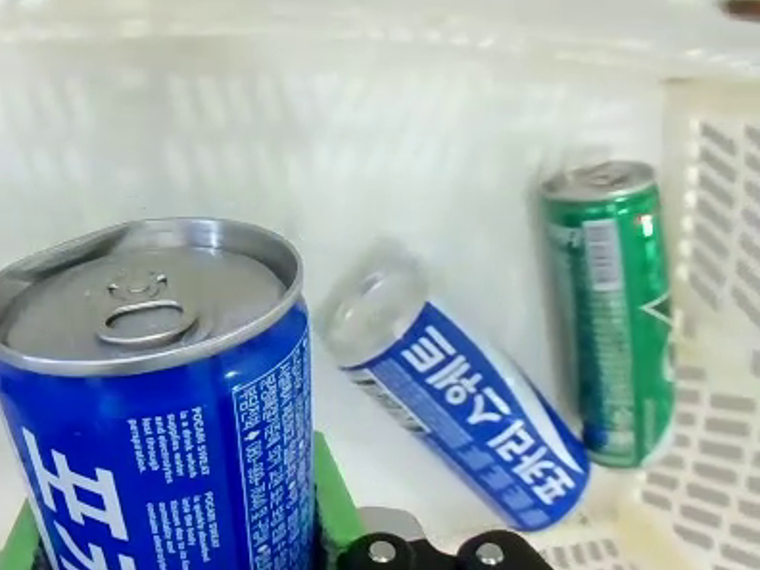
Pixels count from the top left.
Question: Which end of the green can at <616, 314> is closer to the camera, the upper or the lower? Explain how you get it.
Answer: Ends: lower <625, 468>; upper <594, 162>
Axis, upper to lower (right, down, forward): x=0.23, y=0.93, z=0.28
Result: upper

